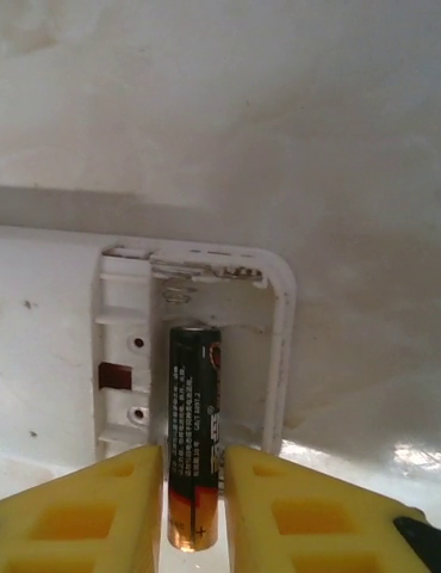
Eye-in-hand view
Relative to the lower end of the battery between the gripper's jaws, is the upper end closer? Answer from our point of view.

yes

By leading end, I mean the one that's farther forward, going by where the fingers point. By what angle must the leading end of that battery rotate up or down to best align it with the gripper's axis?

turn it down by 73°

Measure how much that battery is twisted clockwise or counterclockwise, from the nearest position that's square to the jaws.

clockwise by 1°

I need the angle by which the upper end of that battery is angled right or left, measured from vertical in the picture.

right by 1°

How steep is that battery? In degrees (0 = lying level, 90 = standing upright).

6°

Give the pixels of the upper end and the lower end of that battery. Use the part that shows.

(194, 326) and (192, 551)

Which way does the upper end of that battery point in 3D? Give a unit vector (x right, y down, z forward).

(0.02, -0.99, -0.14)

